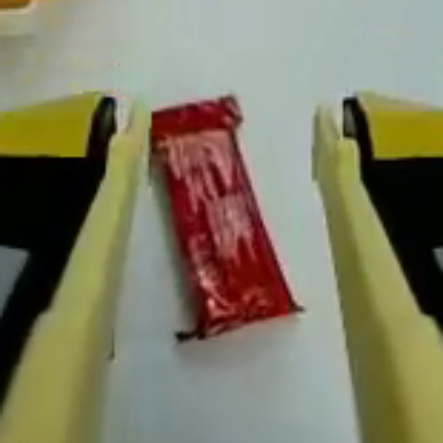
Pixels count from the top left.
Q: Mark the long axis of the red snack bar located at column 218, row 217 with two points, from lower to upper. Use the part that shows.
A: column 256, row 326 and column 182, row 105
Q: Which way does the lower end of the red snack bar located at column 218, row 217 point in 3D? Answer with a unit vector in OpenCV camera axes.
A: [0.27, 0.88, -0.40]
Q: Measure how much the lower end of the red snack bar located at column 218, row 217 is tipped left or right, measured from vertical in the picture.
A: right by 19°
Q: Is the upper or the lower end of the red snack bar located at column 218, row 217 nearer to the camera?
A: lower
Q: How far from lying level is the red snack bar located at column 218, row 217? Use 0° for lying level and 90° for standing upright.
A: 4°
